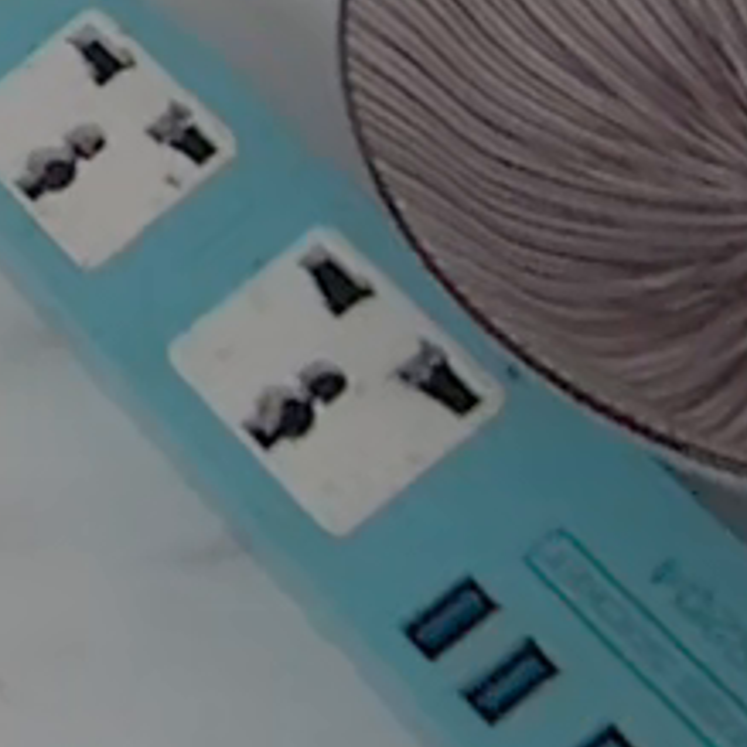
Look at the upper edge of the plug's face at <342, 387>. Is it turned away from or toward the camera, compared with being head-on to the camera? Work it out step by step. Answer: Normal (right, down, forward): [-0.17, -0.40, -0.90]
Result: Away.
